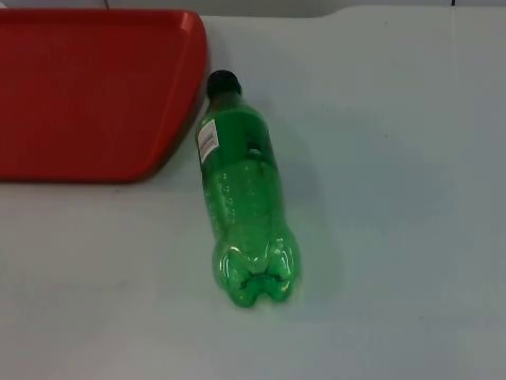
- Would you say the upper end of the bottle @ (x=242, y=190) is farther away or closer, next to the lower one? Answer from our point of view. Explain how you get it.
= Ends: upper (x=220, y=70); lower (x=262, y=304)
Axis, lower to upper (right, down, forward): (-0.14, -0.76, 0.63)
Result: Farther away.
